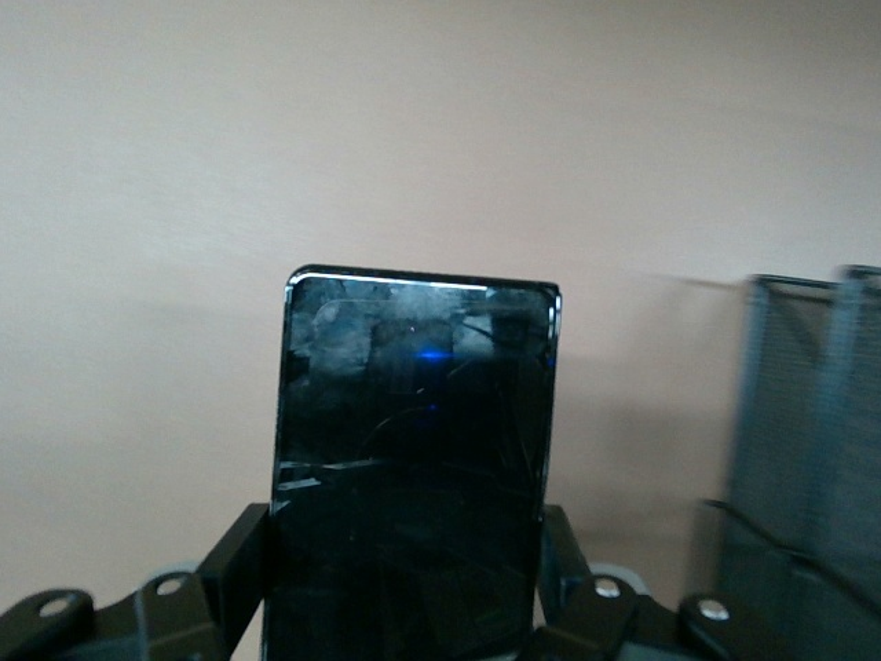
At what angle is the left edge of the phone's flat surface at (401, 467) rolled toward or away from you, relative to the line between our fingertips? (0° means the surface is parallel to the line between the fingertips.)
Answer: 1 deg away
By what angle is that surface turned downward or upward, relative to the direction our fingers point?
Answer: 6 deg up
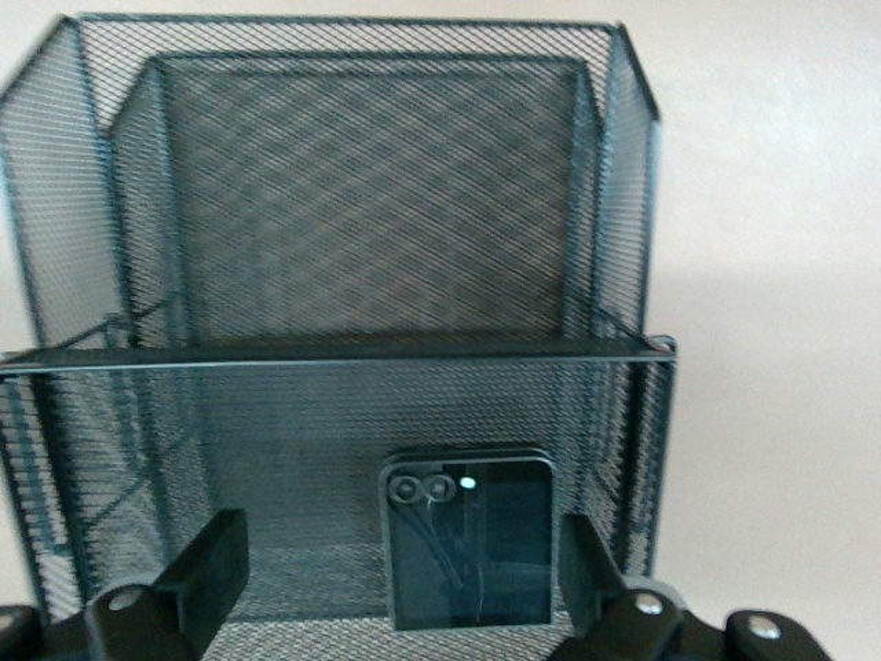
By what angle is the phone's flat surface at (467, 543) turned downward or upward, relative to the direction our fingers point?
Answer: 6 deg down
